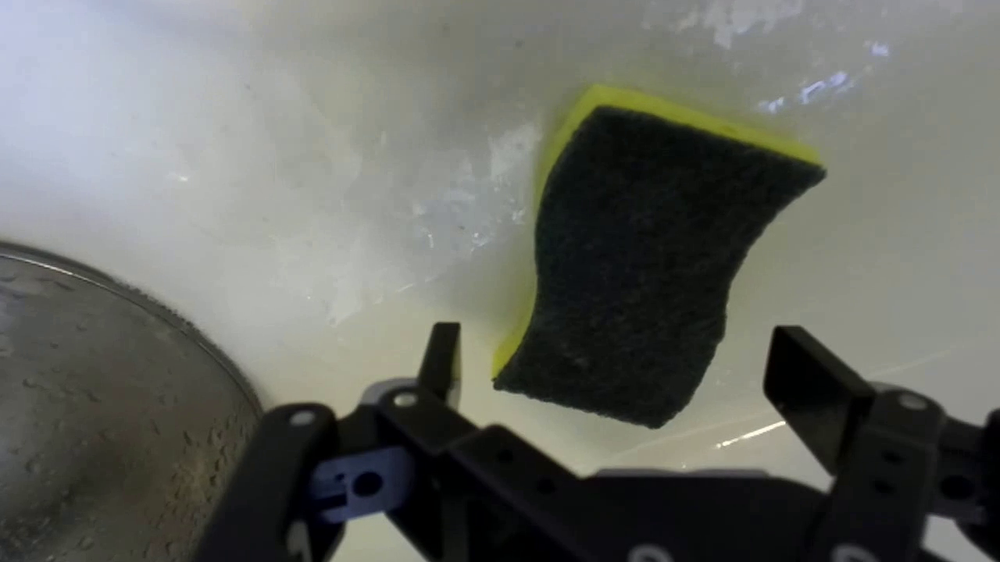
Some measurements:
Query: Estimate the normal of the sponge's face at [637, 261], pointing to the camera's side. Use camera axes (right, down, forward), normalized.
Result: x=-0.04, y=0.57, z=-0.82
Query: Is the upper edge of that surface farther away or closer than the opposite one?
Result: closer
